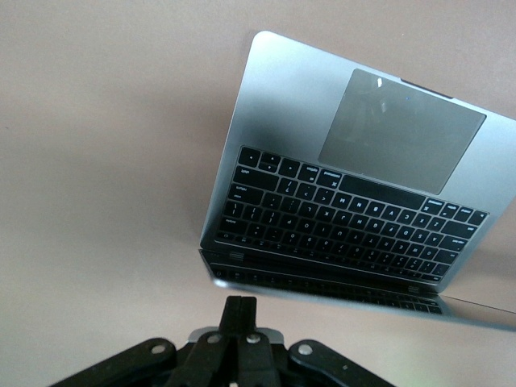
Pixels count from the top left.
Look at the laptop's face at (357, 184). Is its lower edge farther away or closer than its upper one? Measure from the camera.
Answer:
farther away
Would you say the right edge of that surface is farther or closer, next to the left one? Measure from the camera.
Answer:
farther
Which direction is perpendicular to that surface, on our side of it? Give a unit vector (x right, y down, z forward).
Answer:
[0.08, 0.45, -0.89]
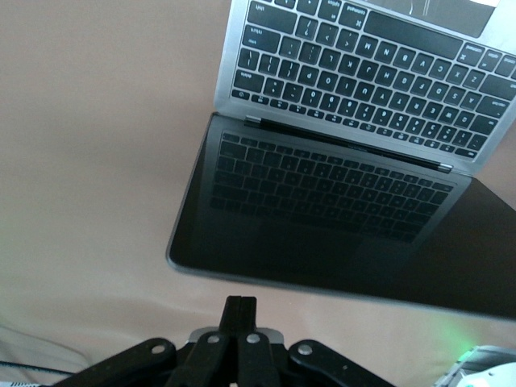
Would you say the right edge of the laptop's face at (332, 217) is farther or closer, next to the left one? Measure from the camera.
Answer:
farther
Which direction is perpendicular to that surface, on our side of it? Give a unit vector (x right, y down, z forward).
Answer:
[0.25, -0.82, -0.51]
